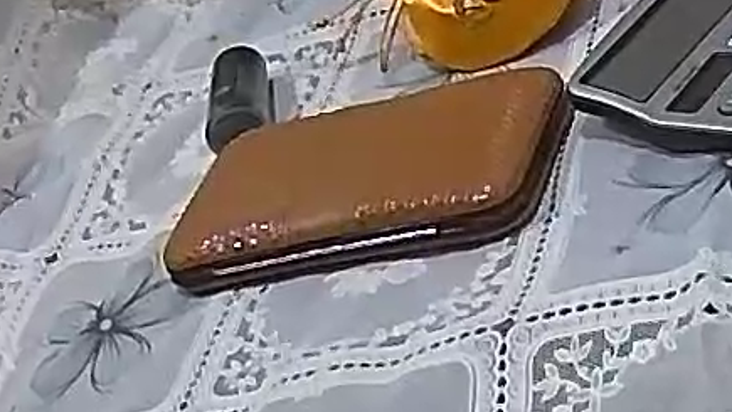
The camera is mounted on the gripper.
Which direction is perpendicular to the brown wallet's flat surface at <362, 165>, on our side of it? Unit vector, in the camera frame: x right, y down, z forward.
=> x=-0.46, y=-0.72, z=-0.53
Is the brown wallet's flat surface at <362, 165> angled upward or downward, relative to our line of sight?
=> up
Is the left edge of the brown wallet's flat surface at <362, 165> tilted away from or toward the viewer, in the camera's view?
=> away
